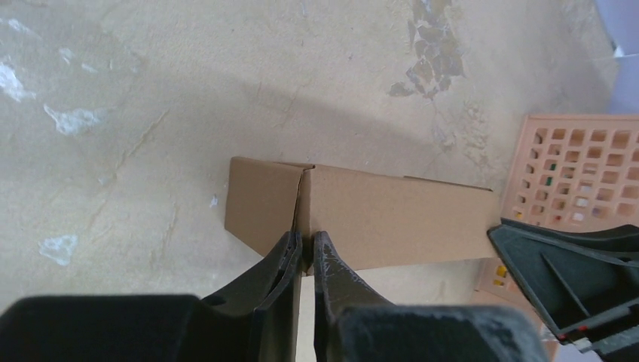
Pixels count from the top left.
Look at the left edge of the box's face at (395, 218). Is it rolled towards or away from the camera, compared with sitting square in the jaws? towards the camera
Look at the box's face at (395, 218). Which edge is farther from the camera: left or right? the right edge
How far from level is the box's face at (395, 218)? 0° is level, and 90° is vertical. 12°
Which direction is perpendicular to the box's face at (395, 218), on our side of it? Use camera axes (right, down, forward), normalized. (0.57, -0.05, -0.82)
